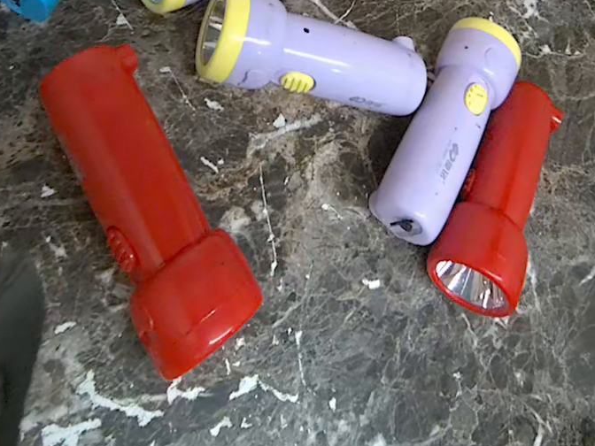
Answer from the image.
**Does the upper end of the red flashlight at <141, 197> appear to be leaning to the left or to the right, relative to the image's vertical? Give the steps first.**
Ends: upper <73, 55>; lower <215, 351>
Result: left

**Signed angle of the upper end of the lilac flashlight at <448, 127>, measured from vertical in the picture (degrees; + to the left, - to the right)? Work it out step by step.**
Ends: upper <495, 23>; lower <398, 237>
Result: -24

